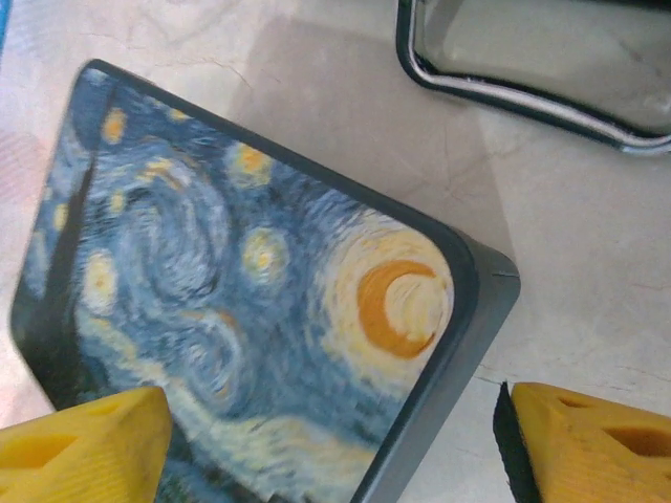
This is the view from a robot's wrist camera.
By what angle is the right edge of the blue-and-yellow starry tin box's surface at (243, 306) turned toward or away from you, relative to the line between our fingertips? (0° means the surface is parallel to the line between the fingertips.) toward me by 30 deg
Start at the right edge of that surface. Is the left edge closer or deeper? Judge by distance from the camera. deeper
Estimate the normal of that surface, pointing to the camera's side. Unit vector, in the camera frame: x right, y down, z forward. [-0.51, -0.07, -0.86]
